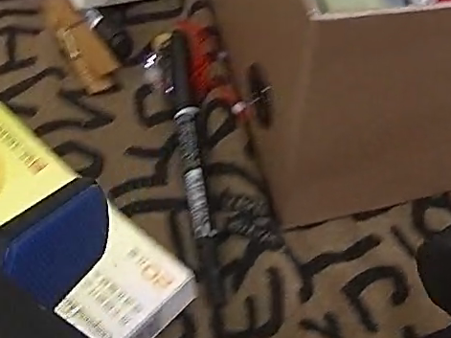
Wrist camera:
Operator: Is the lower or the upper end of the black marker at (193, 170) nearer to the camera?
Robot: The lower end
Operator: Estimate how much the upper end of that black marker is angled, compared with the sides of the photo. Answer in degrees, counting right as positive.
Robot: -9
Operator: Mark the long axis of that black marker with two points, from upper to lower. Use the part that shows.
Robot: (173, 32) and (216, 307)
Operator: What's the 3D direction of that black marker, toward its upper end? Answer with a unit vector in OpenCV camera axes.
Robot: x=-0.15, y=-0.85, z=0.51
